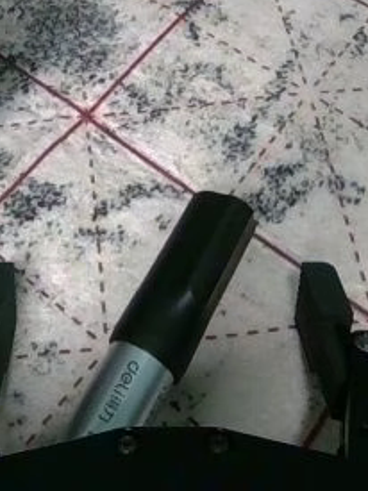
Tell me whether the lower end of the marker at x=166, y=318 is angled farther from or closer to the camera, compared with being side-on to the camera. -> Closer to the camera
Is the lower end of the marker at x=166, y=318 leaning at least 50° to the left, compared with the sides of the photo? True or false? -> False
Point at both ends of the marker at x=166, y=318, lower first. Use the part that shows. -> x=92, y=452 and x=234, y=196
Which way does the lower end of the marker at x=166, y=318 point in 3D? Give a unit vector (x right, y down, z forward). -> [-0.48, 0.81, -0.35]
